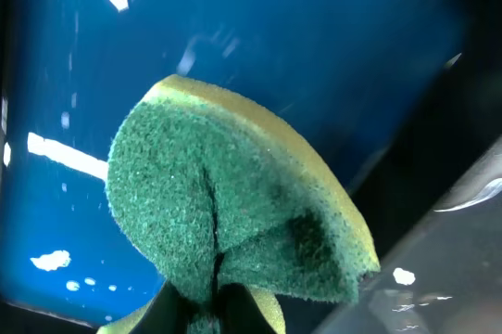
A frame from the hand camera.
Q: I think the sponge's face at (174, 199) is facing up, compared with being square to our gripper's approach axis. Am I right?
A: Yes.
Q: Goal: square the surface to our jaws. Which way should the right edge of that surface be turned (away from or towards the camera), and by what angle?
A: Turn it 7 deg away from the camera.
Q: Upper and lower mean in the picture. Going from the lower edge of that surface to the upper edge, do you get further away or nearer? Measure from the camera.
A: Nearer.
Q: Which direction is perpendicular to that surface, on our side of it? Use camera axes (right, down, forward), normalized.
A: x=0.02, y=0.08, z=-1.00
